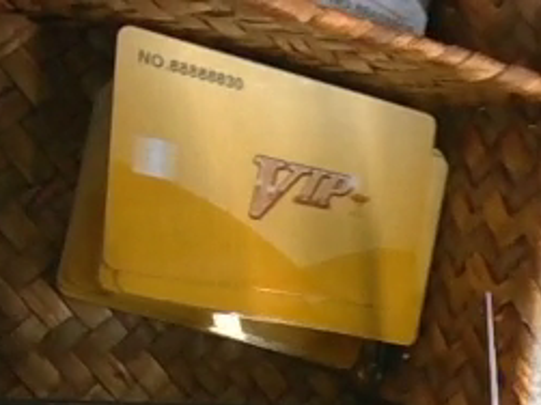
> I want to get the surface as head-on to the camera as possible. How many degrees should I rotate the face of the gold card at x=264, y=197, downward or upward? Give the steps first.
Normal (right, down, forward): x=0.39, y=0.00, z=-0.92
Result: 0°.
